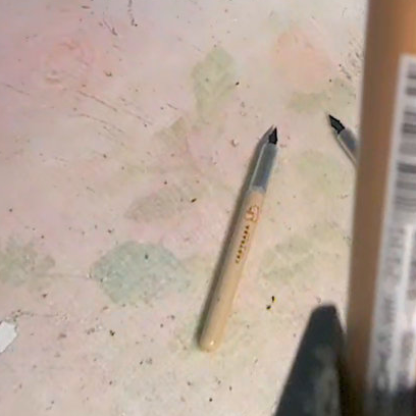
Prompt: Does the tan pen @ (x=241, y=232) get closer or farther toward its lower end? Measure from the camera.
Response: closer

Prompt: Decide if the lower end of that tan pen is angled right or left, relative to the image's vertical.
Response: left

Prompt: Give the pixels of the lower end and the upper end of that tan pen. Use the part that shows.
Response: (x=205, y=350) and (x=274, y=127)

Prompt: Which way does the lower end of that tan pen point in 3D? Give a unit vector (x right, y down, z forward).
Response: x=-0.31, y=0.88, z=-0.36

